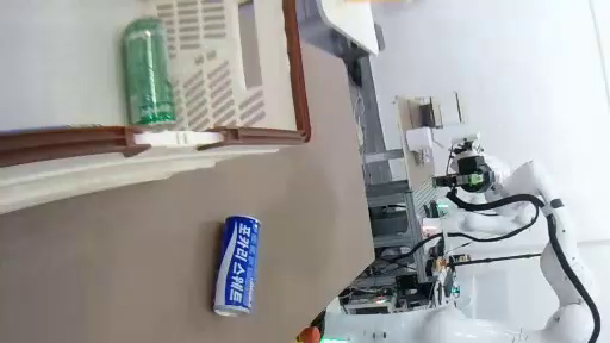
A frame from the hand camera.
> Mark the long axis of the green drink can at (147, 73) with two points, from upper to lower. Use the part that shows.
(141, 18) and (155, 128)
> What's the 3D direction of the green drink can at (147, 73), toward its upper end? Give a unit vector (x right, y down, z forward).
[-0.20, -0.98, 0.01]
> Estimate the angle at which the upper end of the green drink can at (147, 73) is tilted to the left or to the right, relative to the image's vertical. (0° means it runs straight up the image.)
To the left by 7°.
